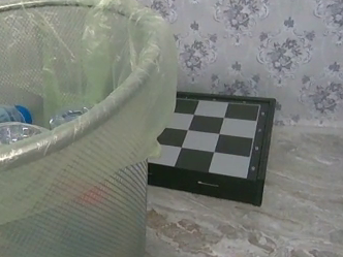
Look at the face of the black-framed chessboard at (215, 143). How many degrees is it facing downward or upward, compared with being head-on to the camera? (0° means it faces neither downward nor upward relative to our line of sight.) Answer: Up by 52°.
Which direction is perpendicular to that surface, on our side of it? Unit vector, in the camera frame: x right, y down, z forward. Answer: x=-0.01, y=-0.81, z=-0.59
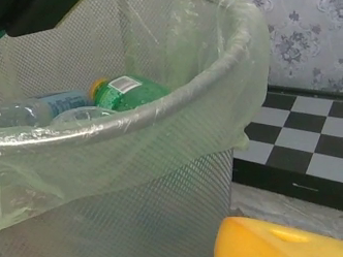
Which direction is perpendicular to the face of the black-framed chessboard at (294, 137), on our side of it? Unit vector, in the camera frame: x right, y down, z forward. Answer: x=-0.07, y=-0.81, z=-0.59
